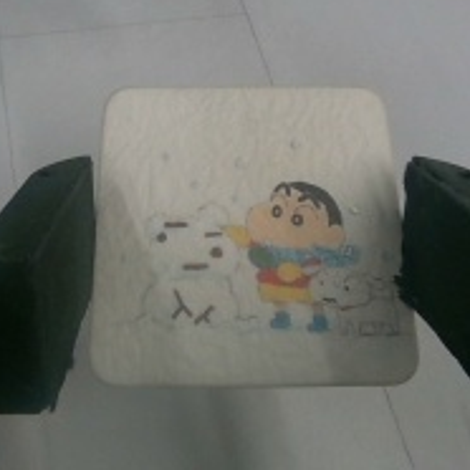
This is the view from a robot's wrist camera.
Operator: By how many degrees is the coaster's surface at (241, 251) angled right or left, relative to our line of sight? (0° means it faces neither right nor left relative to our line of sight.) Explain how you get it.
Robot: Normal (right, down, forward): (0.04, -0.24, -0.97)
Result: Right by 3°
